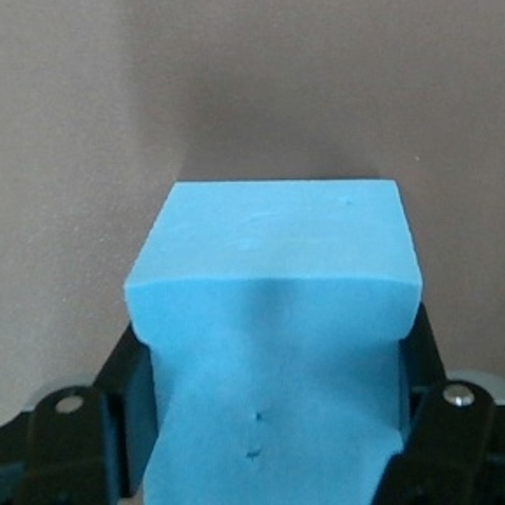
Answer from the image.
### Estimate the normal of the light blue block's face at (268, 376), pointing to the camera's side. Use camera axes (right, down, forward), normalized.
[-0.04, 0.43, -0.90]

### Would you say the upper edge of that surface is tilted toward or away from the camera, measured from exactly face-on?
Toward

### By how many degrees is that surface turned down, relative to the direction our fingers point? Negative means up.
6

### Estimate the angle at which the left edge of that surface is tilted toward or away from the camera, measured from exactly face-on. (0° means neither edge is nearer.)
Away by 1 degree

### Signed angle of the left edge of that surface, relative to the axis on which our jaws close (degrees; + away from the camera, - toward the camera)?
-3

